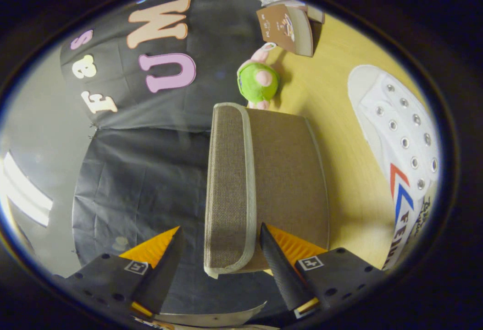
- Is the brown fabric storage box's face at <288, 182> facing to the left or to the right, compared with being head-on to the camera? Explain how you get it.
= Normal (right, down, forward): (0.31, -0.42, -0.85)
Result: To the right
